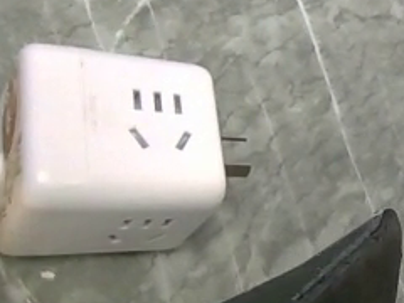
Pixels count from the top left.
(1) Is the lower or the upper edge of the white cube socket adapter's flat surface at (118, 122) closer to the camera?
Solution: the lower edge
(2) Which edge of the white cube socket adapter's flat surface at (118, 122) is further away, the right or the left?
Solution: the right edge
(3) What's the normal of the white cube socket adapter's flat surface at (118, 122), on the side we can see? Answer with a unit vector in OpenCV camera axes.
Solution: x=0.32, y=-0.42, z=-0.85
